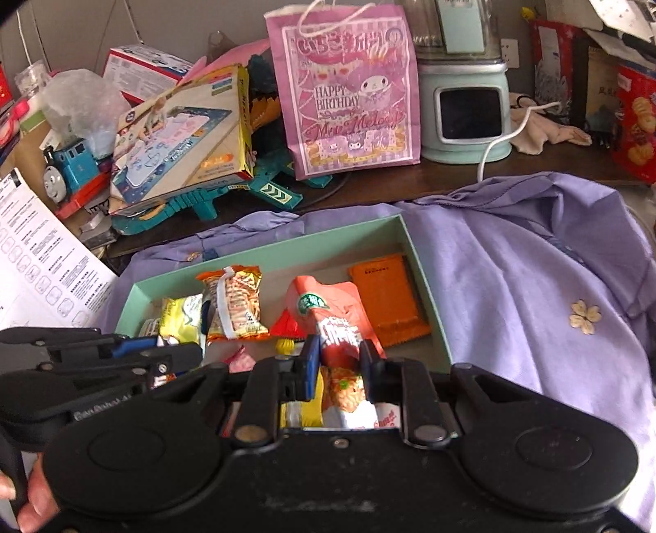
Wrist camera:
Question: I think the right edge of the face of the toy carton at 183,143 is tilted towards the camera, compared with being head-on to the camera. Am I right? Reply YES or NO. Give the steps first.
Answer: Normal (right, down, forward): x=-0.15, y=-0.02, z=-0.99
Result: YES

